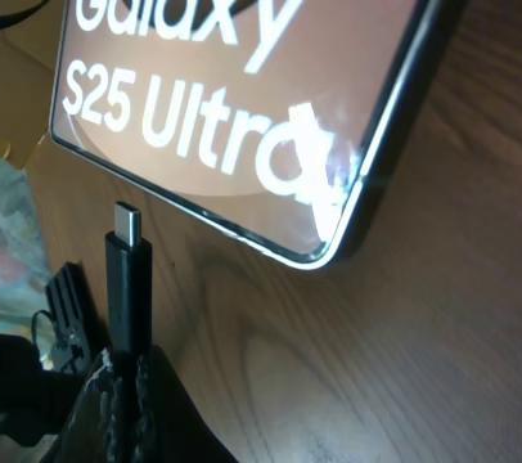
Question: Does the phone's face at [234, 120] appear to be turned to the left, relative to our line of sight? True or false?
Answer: true

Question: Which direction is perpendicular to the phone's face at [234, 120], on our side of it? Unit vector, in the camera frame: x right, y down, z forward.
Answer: x=-0.52, y=0.05, z=-0.85

